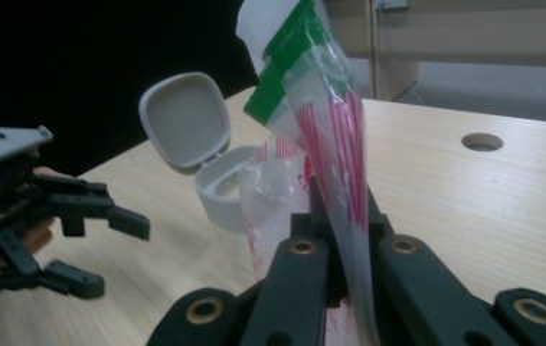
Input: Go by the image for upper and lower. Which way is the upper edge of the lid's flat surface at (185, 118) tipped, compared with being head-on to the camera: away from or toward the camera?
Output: toward
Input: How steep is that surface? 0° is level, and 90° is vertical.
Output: 85 degrees
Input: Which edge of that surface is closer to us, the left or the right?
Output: left
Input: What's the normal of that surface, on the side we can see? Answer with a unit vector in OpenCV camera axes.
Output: x=0.75, y=0.30, z=-0.59
